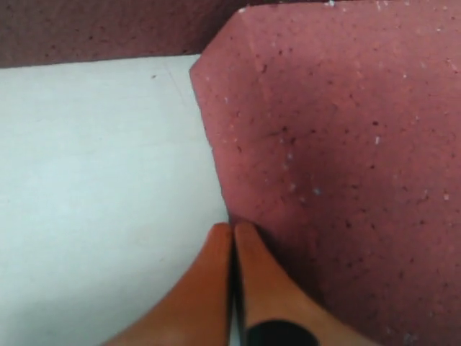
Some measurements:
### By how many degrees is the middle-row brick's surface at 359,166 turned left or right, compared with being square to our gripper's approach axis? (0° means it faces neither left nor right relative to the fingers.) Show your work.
Normal (right, down, forward): (0.41, -0.13, -0.90)
Fingers: (0.00, -0.39, 0.92)
Result: Right by 27°

